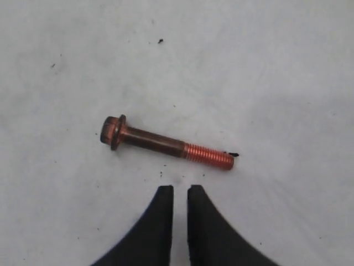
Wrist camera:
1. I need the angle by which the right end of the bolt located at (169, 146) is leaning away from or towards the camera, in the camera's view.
2 degrees away from the camera
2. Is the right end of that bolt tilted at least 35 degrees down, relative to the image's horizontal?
no
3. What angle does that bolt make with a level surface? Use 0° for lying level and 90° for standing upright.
3 degrees
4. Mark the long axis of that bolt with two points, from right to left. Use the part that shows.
(236, 163) and (101, 129)
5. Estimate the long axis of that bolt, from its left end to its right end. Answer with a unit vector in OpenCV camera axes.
[0.97, 0.25, 0.05]
